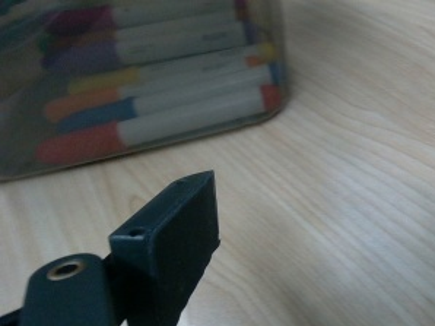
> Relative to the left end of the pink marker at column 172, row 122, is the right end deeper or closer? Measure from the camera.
closer
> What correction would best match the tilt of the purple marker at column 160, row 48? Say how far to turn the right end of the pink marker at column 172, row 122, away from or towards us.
turn it away from us by 1 deg
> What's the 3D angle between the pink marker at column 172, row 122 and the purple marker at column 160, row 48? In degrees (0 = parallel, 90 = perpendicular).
3 deg
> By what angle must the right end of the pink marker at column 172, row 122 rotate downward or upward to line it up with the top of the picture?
turn it down by 15 deg
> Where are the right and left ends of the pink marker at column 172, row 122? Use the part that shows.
column 280, row 94 and column 37, row 158
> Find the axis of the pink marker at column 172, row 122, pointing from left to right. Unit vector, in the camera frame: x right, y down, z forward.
(0.94, -0.27, -0.21)
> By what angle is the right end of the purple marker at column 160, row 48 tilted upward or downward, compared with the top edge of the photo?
up by 11 deg
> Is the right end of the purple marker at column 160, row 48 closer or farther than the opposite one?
closer
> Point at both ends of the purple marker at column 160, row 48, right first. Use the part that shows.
column 256, row 30 and column 45, row 70
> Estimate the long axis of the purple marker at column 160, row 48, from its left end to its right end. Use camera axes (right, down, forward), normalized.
(0.96, -0.22, -0.19)
